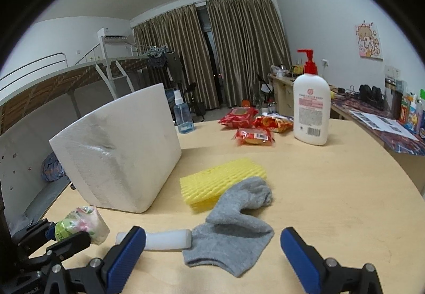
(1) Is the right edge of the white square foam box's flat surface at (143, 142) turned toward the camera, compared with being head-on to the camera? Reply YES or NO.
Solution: NO
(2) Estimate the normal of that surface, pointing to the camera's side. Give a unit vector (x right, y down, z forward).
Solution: [0.96, -0.05, -0.27]
